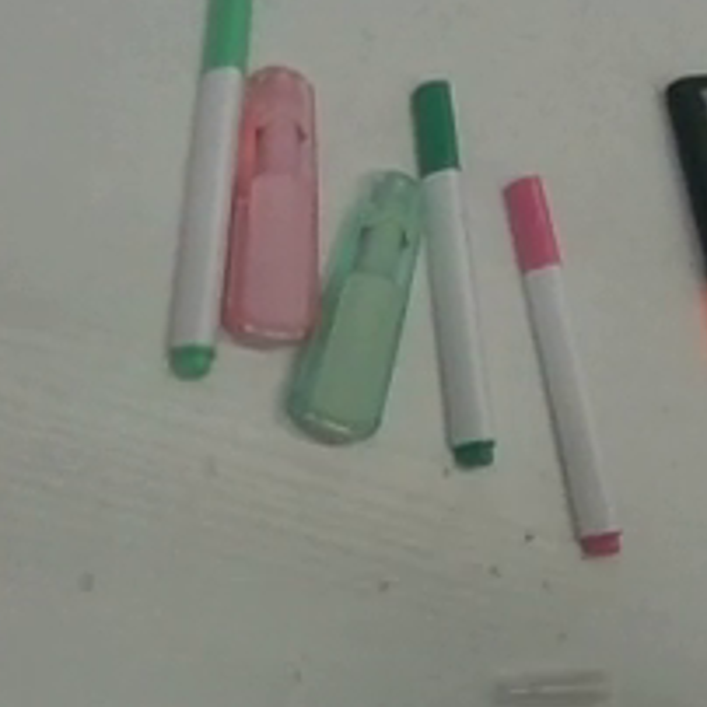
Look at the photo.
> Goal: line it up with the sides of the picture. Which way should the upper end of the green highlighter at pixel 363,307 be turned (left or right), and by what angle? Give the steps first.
Ends: upper 401,173; lower 326,440
Result: Turn it left by 16°.
